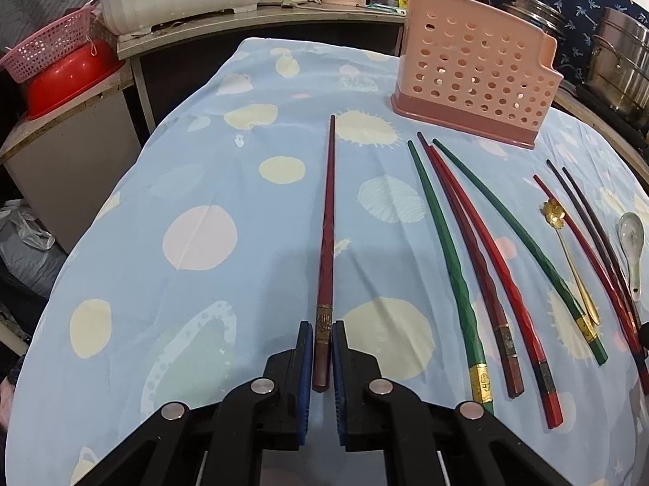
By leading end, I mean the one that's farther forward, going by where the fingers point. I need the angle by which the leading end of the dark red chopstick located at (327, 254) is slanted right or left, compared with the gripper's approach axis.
4 deg right
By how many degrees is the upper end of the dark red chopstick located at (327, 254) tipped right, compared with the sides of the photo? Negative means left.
3
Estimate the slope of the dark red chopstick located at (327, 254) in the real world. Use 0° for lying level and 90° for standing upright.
0 deg
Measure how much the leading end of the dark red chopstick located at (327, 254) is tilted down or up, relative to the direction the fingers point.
36 deg up
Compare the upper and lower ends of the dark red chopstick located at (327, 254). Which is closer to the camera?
the lower end
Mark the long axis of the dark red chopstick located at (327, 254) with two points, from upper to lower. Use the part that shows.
(333, 115) and (320, 392)
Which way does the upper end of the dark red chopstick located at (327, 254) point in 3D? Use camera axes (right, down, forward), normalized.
[0.04, -0.76, 0.65]
